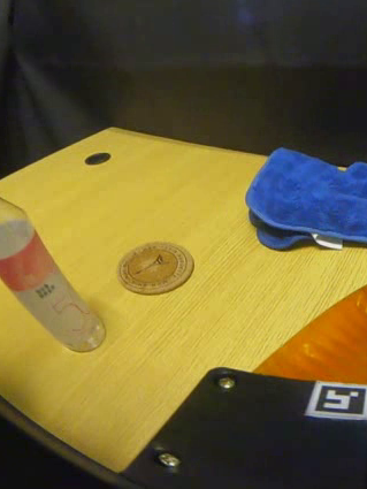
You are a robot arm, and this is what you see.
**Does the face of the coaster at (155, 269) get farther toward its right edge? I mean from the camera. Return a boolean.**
false

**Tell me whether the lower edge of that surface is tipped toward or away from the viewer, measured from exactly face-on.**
toward the viewer

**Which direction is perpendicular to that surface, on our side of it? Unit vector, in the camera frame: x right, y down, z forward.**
(-0.25, -0.76, -0.60)

